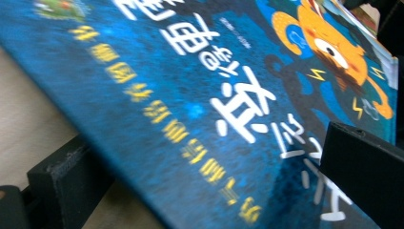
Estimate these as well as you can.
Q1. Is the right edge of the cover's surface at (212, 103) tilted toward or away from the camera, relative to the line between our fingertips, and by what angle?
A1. 24° away from the camera

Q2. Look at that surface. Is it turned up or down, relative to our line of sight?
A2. up

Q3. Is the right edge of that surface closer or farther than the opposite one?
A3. farther

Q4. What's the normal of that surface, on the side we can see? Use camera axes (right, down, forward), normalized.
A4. [0.40, -0.43, -0.81]

